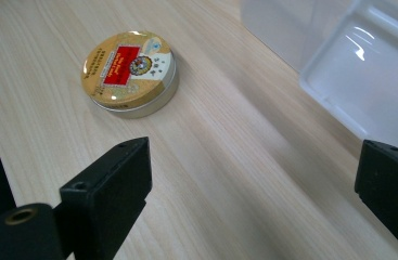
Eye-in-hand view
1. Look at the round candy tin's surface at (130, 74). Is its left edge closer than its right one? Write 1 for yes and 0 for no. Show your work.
Normal (right, down, forward): x=-0.20, y=-0.43, z=-0.88
Result: 0
